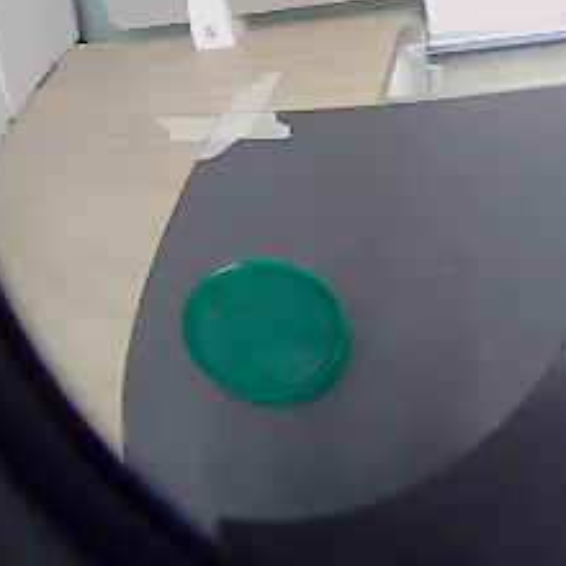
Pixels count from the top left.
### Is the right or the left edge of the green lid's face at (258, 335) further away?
left

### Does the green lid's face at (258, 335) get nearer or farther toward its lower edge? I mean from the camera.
nearer

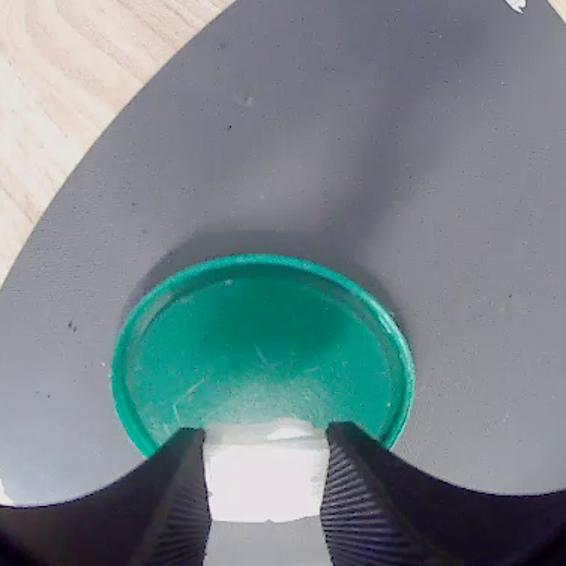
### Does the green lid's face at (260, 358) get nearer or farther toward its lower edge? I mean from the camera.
farther

